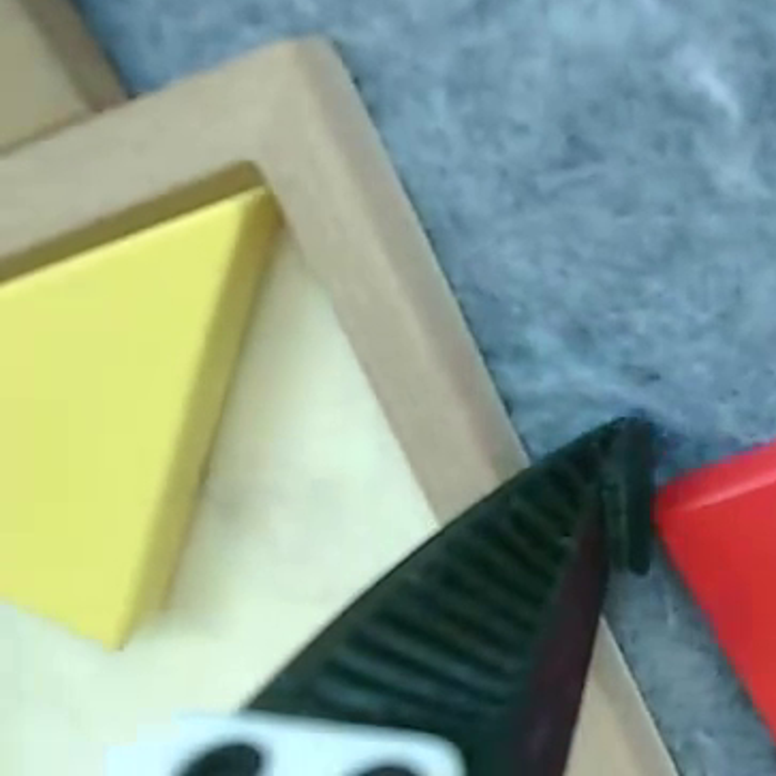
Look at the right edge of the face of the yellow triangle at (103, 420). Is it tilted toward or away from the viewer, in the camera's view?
toward the viewer
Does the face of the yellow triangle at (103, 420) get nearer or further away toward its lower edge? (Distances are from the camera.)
further away
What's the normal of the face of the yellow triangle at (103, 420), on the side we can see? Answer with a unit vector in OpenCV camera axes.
[-0.35, 0.47, -0.81]
